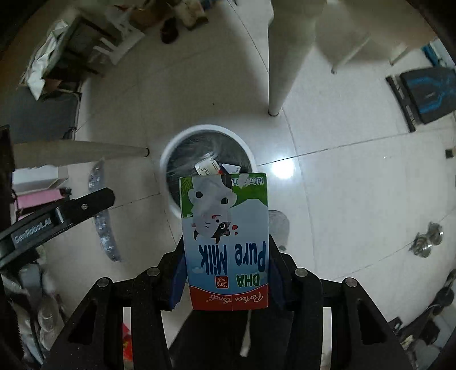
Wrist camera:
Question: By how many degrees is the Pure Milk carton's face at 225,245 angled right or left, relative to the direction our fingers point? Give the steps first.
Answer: Normal (right, down, forward): (-0.04, -0.08, -1.00)
Fingers: (-0.01, -0.20, 0.98)
Result: 3° left.

